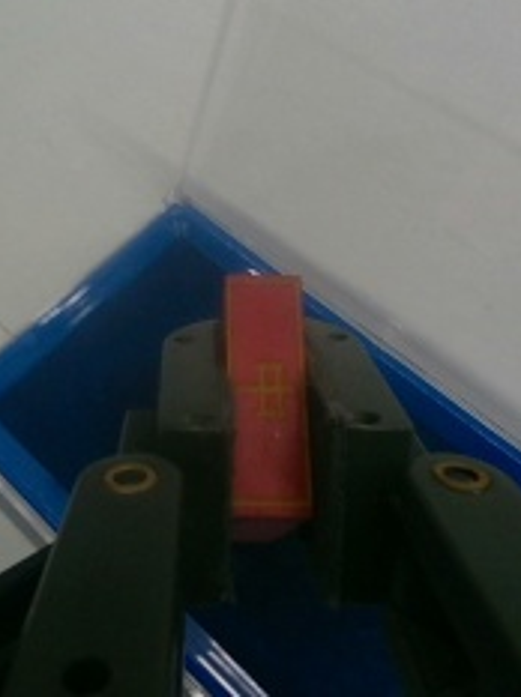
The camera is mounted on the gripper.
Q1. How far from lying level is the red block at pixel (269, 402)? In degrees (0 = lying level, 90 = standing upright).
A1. 4°

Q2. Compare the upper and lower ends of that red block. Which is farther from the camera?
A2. the upper end

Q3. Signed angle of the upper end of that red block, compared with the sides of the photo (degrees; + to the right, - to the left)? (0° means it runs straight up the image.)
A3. -2

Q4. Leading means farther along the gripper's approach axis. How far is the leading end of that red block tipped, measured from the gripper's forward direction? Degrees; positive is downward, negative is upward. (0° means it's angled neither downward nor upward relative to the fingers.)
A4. -49

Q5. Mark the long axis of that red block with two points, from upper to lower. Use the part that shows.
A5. (264, 273) and (273, 537)

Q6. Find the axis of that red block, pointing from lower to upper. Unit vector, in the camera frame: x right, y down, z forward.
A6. x=-0.03, y=-0.93, z=0.37

